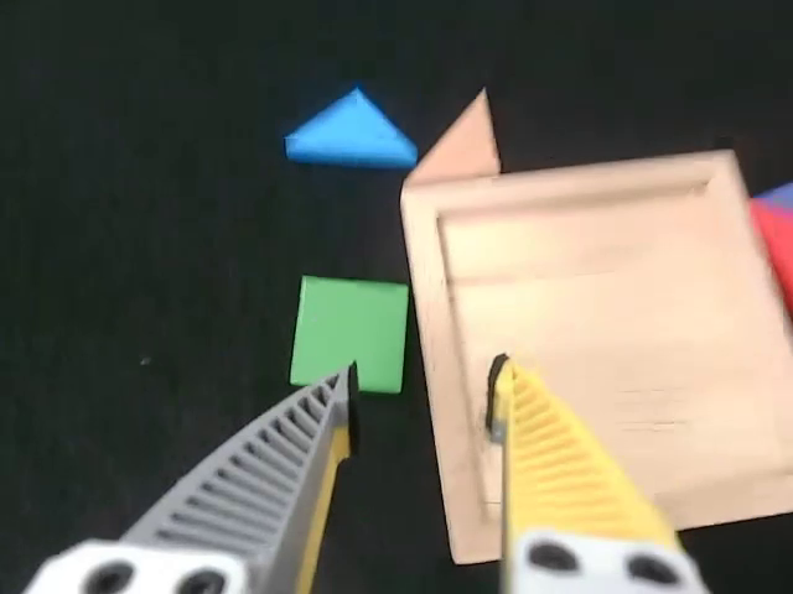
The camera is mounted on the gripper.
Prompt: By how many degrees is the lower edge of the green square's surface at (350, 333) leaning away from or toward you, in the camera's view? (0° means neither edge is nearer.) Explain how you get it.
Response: Normal (right, down, forward): [0.05, -0.22, -0.97]
Result: 9° toward

